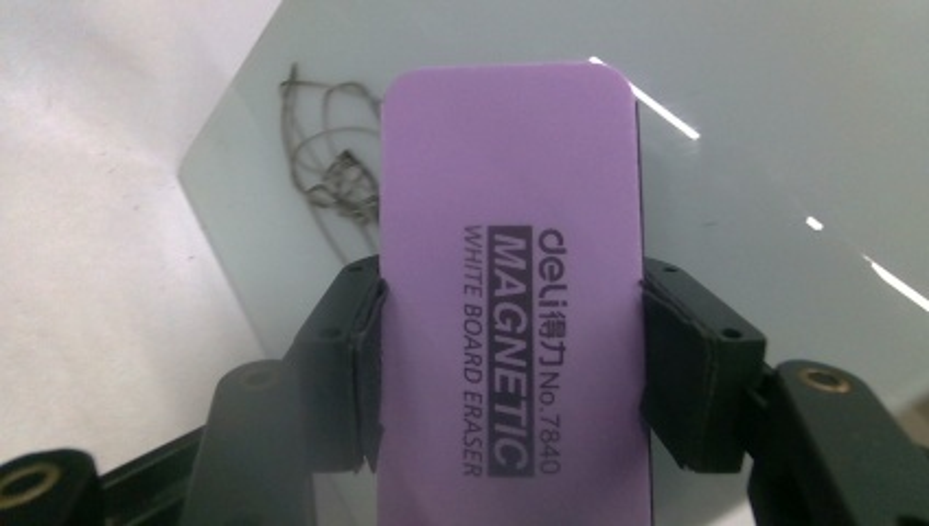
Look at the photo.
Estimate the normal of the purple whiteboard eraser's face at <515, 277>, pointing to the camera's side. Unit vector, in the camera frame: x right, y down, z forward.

x=-0.08, y=-0.12, z=-0.99

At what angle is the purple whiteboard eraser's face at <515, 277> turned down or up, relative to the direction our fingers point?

25 deg up

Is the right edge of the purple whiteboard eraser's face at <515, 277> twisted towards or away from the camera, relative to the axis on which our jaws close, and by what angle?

5 deg towards the camera

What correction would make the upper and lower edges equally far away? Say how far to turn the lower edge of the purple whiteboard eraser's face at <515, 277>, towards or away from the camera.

Turn it 5 deg away from the camera

